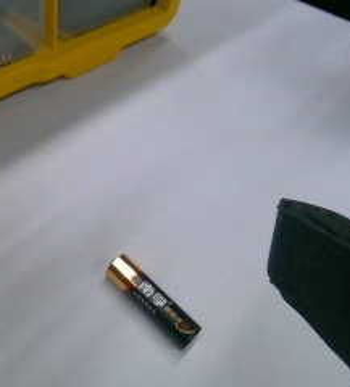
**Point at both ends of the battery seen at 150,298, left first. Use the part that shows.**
112,262 and 192,338

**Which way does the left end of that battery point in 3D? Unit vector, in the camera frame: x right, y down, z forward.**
x=-0.76, y=-0.62, z=0.19

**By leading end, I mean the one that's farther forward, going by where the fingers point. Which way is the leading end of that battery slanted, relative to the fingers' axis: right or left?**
Left.

